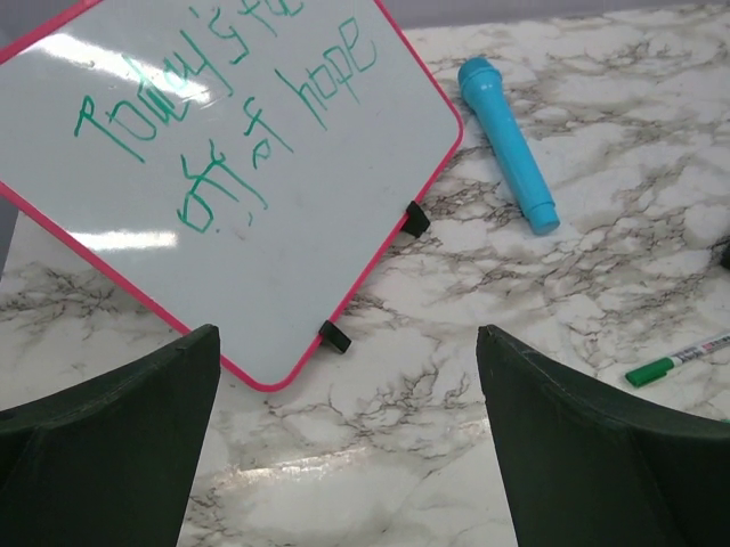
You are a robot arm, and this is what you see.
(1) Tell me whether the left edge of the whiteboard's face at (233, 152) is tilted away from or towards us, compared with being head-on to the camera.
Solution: Towards
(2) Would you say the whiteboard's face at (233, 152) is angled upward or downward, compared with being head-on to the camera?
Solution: Up
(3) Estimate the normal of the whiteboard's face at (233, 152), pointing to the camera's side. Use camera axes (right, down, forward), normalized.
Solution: x=0.55, y=-0.07, z=-0.83
